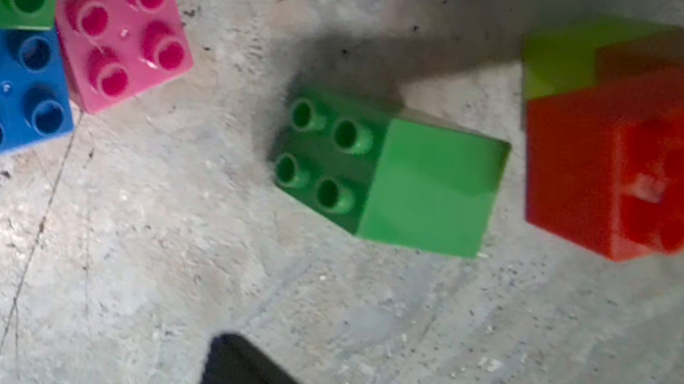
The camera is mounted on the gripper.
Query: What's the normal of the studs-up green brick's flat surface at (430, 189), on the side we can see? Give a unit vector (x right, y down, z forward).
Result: x=0.62, y=0.36, z=-0.70
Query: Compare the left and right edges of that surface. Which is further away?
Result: Right
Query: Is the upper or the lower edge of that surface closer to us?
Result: Upper
